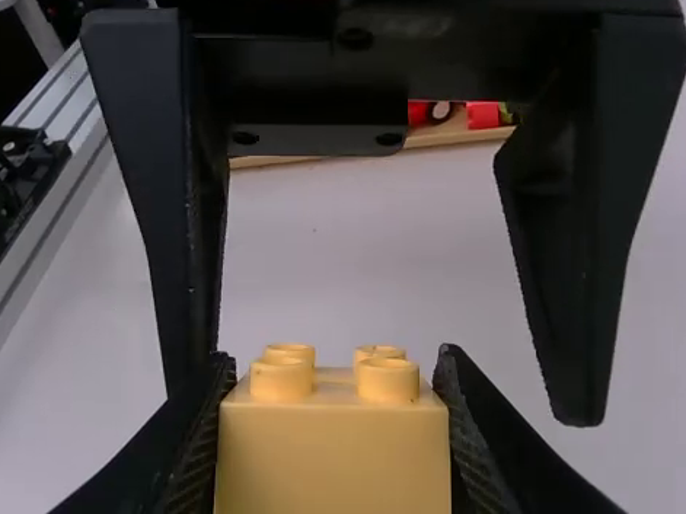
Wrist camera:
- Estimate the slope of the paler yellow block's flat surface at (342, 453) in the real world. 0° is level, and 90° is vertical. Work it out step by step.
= Normal (right, down, forward): (0.04, 0.01, -1.00)
Up: (-0.19, -0.66, -0.73)
Result: 44 degrees
